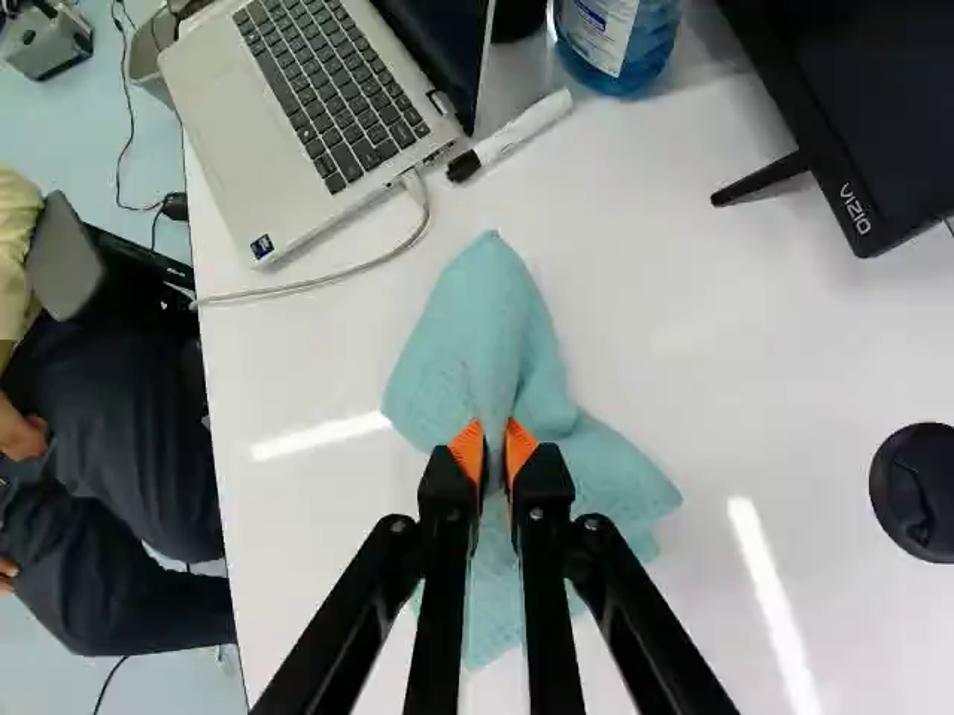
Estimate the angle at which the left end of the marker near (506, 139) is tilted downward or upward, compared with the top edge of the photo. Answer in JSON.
{"direction": "down", "degrees": 33}
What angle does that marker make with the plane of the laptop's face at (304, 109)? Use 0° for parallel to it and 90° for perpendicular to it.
0°
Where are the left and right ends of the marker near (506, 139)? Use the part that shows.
(447, 178) and (571, 96)
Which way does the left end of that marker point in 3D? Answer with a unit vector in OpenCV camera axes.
x=-0.84, y=0.55, z=0.03
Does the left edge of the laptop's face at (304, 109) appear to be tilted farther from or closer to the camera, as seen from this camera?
farther
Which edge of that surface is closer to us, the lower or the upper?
lower
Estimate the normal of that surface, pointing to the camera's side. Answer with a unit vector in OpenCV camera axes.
x=-0.17, y=-0.21, z=-0.96
